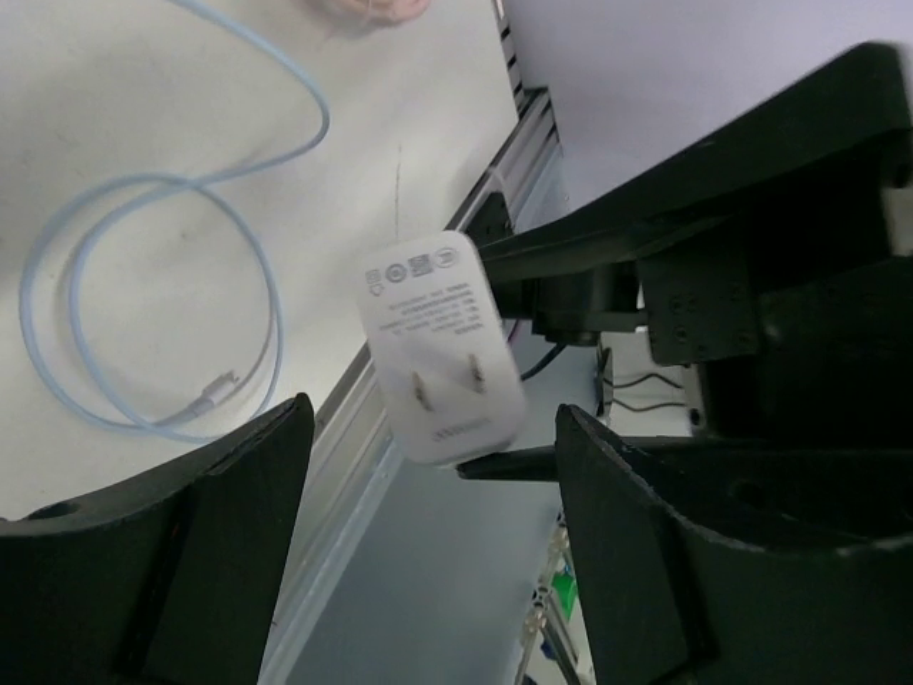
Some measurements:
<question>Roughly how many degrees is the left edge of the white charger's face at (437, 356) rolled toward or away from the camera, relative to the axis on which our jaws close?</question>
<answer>Toward by 1 degree.</answer>
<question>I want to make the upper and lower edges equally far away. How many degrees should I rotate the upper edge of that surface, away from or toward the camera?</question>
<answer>Turn it toward the camera by 13 degrees.</answer>
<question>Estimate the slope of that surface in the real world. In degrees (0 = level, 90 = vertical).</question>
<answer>63 degrees.</answer>
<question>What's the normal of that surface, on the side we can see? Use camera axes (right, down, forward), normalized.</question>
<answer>[0.02, -0.24, -0.97]</answer>
